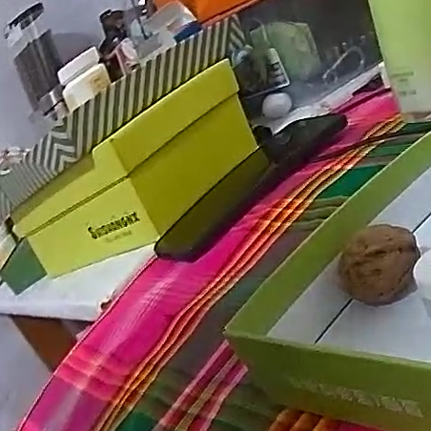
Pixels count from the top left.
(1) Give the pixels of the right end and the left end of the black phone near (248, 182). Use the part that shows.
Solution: (340, 110) and (163, 263)
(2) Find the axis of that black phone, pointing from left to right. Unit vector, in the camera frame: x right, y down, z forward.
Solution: (0.73, -0.62, 0.29)
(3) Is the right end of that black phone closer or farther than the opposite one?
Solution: Farther
